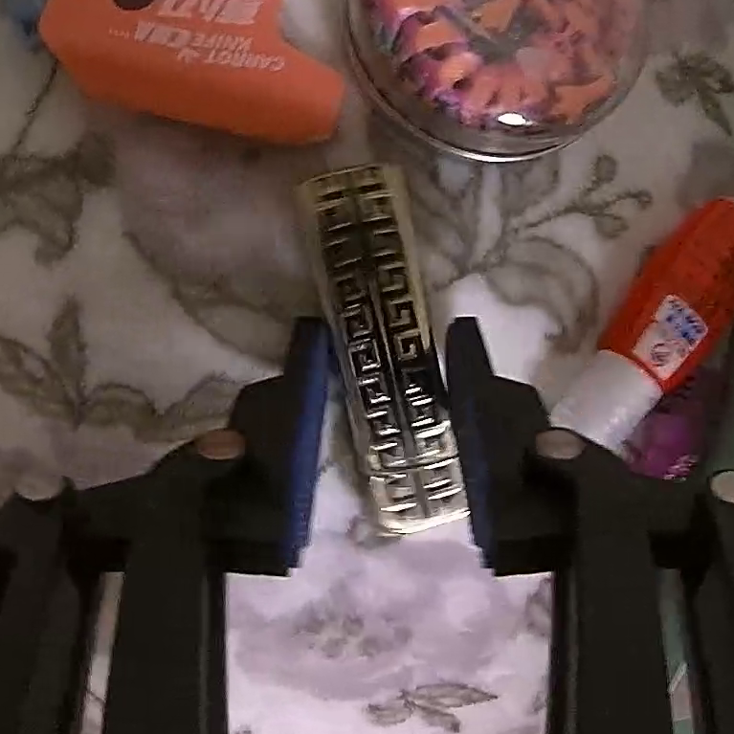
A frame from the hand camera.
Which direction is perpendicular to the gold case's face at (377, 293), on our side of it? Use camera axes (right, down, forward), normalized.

[0.09, 0.14, -0.99]

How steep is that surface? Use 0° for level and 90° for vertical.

2 deg

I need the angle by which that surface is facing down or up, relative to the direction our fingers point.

25 deg up

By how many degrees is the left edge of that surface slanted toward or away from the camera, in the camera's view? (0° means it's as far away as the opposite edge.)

6 deg toward

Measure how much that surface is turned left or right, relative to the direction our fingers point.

6 deg right

